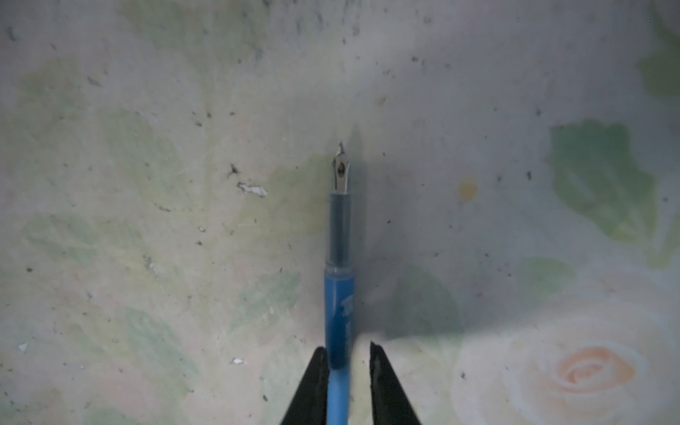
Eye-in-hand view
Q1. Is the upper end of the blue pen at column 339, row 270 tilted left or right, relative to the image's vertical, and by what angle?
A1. right by 1°

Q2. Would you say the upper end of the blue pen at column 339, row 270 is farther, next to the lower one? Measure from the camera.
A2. no

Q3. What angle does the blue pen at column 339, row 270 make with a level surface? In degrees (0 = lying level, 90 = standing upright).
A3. 4°

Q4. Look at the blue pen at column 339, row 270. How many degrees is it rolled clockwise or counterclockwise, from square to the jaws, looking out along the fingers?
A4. clockwise by 1°

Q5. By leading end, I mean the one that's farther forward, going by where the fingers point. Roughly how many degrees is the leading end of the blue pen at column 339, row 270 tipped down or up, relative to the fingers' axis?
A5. up by 74°

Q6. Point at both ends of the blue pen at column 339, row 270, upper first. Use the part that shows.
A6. column 341, row 142 and column 338, row 424

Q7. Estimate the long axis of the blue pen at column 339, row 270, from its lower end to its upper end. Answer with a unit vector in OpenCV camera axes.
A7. [0.01, -0.99, -0.15]

